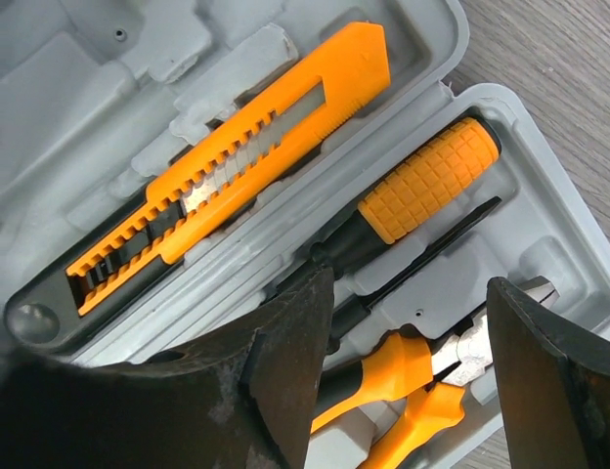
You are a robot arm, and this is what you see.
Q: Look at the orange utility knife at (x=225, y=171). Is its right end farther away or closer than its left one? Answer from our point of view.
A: closer
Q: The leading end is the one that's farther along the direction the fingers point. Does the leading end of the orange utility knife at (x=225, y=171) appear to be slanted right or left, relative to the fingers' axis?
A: right
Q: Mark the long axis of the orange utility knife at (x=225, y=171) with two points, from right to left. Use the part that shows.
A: (x=386, y=33) and (x=24, y=343)
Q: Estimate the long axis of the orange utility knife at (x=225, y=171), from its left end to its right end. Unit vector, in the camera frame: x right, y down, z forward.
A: x=0.74, y=-0.63, z=-0.24
